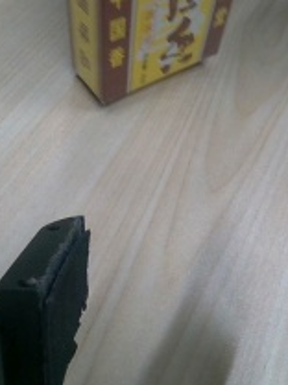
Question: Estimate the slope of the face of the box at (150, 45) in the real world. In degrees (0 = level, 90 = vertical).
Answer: 82 degrees

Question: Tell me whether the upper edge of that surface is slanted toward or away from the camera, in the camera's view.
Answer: Toward

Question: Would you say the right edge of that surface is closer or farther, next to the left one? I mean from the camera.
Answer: Farther

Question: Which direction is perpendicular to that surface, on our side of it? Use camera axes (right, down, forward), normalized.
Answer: x=0.59, y=0.68, z=-0.44

